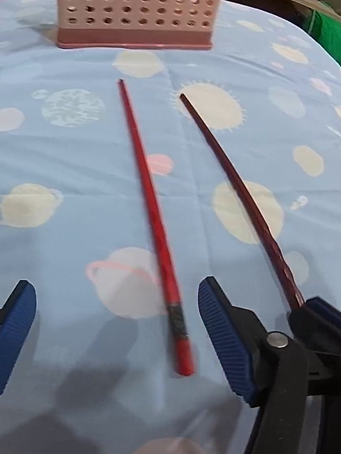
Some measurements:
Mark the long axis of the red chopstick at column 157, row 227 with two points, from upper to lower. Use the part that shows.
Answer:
column 120, row 79 and column 187, row 375
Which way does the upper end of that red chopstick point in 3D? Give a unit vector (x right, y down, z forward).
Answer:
x=-0.22, y=-0.87, z=0.44
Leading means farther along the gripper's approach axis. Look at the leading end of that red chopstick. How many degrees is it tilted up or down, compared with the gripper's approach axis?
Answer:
41° up
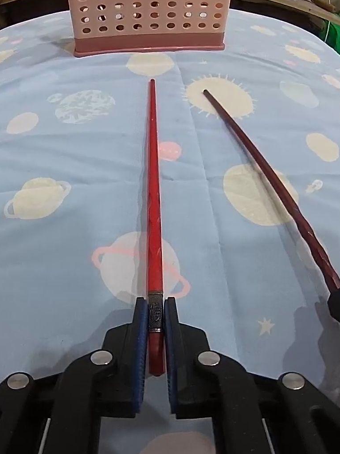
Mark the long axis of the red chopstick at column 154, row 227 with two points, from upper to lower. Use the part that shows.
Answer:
column 152, row 79 and column 156, row 375
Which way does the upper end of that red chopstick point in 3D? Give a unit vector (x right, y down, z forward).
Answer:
x=-0.04, y=-0.85, z=0.52
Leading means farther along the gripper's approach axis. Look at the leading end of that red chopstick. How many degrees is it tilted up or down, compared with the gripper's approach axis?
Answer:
45° up
